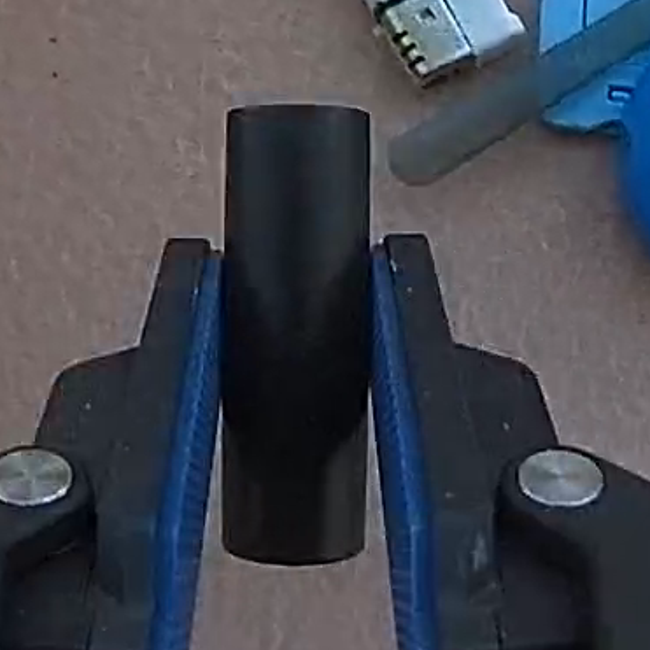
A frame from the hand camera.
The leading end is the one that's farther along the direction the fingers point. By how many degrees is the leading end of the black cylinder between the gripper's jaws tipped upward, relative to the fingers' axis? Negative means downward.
68
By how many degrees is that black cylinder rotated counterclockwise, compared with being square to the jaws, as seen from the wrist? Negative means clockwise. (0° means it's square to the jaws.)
2
